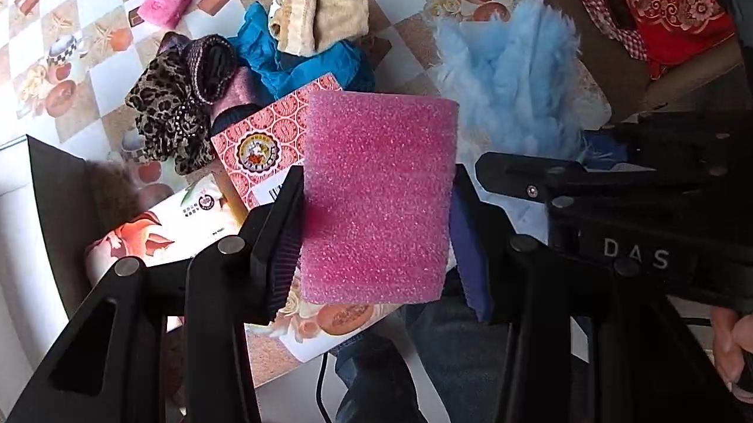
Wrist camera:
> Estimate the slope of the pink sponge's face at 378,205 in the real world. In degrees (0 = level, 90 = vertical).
15 degrees
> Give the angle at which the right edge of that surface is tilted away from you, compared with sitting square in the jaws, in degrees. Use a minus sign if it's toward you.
6
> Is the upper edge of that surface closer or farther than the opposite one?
Closer
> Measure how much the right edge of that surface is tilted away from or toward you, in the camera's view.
Away from me by 8 degrees
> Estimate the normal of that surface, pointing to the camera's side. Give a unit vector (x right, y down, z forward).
[0.13, 0.24, -0.96]
